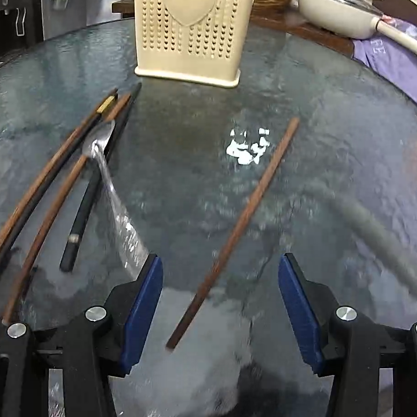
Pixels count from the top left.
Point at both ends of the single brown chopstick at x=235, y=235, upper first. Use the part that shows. x=297, y=117 and x=168, y=349
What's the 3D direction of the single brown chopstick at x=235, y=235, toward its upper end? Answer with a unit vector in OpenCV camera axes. x=0.46, y=-0.66, z=0.60
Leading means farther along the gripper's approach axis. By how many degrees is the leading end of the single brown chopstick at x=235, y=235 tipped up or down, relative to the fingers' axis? 28° up.
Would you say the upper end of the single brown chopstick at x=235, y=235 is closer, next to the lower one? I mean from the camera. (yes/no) No.
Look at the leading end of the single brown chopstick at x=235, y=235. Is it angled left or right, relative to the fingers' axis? Right.
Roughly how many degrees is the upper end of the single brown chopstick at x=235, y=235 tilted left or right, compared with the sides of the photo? 29° right.
